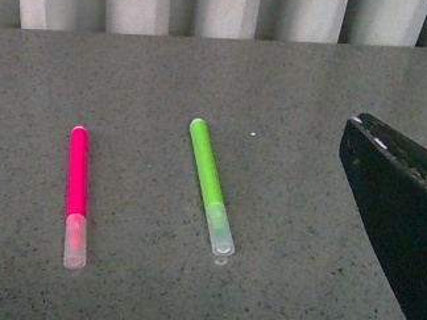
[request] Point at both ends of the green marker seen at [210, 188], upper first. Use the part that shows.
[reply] [196, 119] and [226, 263]
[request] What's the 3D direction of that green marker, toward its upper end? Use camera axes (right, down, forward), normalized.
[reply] x=-0.14, y=-0.73, z=0.66
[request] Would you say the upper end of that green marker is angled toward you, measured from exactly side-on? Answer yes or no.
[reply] No
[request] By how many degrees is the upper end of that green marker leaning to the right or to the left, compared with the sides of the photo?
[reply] 12 degrees left
